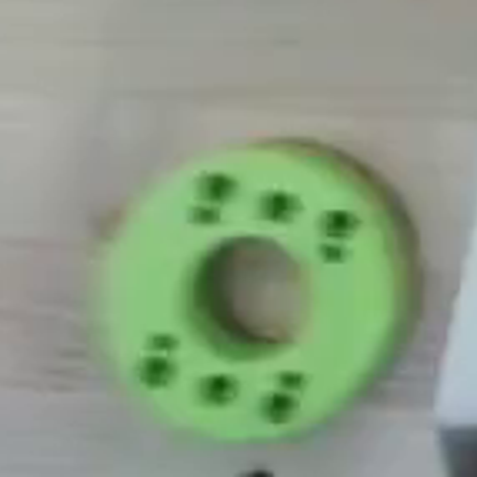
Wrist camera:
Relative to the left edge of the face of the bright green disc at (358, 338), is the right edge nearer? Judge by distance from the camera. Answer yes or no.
yes

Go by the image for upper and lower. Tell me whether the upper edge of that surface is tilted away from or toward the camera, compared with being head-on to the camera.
toward

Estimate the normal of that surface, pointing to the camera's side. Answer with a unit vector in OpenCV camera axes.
(-0.36, 0.20, -0.91)

